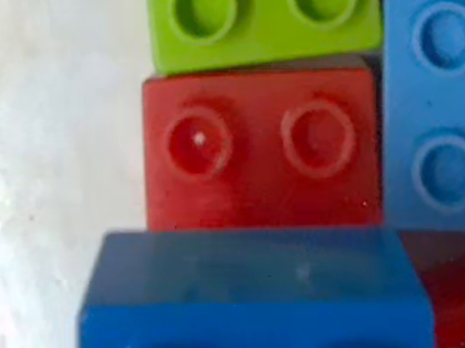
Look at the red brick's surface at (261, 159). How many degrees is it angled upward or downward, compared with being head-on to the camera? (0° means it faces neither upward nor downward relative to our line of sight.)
Down by 10 degrees

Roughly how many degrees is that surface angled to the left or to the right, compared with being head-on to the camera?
Left by 1 degree

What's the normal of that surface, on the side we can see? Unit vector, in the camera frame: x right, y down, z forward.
[-0.05, 0.18, -0.98]

